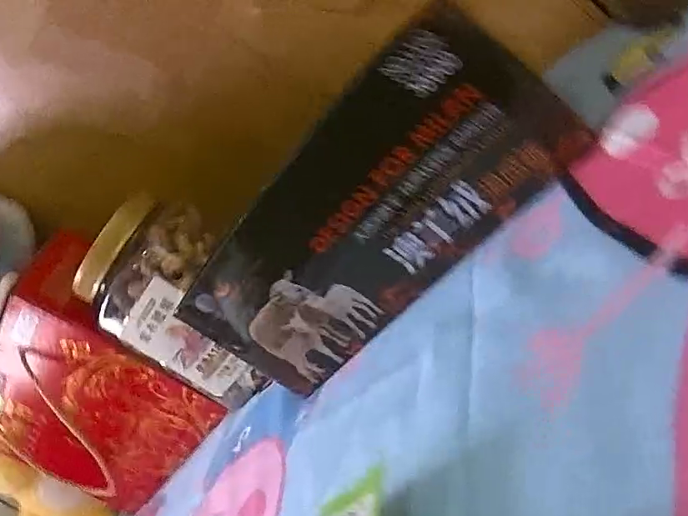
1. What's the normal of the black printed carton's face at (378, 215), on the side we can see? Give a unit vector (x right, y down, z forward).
x=-0.18, y=0.45, z=-0.87
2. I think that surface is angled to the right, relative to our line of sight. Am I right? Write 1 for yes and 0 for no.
0
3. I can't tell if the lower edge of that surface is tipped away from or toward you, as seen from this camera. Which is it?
Away
